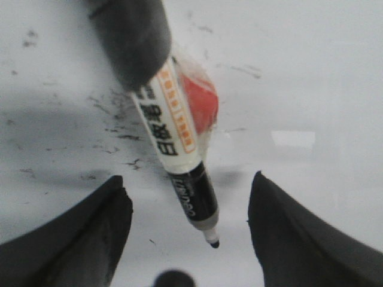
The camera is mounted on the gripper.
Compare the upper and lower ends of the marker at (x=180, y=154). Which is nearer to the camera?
Upper

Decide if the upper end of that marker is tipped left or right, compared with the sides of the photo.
Left

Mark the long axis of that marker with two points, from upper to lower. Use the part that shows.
(x=146, y=64) and (x=216, y=248)

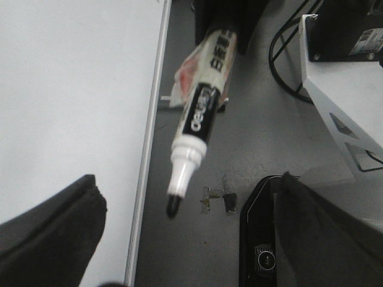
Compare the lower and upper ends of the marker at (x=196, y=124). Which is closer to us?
Lower

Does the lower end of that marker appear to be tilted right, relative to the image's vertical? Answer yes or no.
No

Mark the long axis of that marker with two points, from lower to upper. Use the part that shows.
(x=168, y=217) and (x=224, y=29)

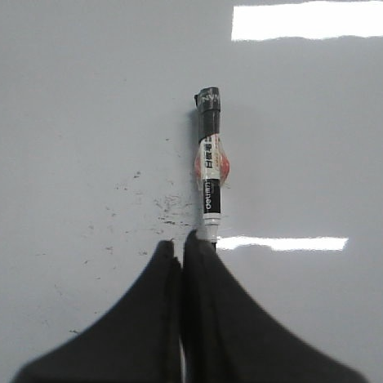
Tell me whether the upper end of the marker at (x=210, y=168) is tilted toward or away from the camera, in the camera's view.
Away

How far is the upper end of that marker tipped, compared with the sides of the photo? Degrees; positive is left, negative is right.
1

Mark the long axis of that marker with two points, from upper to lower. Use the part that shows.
(x=209, y=87) and (x=212, y=247)

